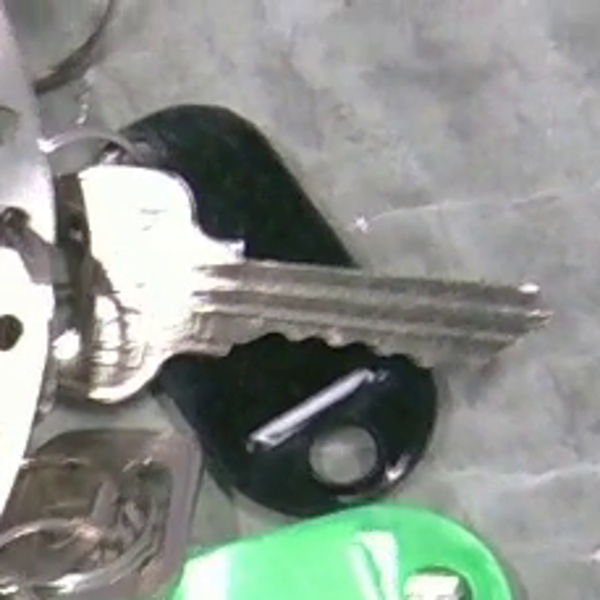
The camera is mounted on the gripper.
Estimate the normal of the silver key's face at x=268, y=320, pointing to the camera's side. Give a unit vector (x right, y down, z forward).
x=-0.05, y=0.00, z=-1.00
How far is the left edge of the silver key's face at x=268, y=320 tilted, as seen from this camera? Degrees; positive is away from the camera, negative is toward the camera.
4
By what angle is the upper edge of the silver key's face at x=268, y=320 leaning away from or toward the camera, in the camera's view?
Toward the camera by 1 deg.
